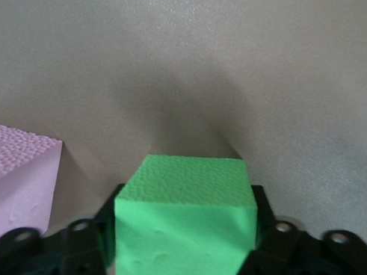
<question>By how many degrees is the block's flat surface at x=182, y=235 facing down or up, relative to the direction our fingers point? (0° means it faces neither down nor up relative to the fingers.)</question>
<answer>Down by 2°.</answer>
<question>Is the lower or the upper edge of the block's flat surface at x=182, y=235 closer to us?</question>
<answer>Upper.</answer>
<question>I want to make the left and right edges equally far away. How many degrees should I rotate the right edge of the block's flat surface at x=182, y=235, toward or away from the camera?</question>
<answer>Turn it away from the camera by 5°.</answer>
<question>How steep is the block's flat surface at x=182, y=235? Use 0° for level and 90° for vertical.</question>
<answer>2°.</answer>
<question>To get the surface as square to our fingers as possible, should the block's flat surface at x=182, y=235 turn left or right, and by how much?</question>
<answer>0°.</answer>
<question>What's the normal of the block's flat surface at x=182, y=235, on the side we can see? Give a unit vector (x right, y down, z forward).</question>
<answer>x=-0.08, y=0.25, z=-0.96</answer>
